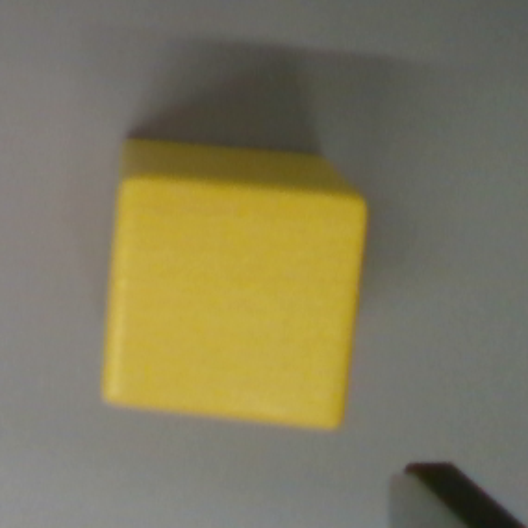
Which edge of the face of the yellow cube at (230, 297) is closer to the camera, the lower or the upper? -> Upper
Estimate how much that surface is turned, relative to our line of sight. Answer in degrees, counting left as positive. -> -6
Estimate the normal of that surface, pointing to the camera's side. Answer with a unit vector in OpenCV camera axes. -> [0.13, 0.27, -0.96]
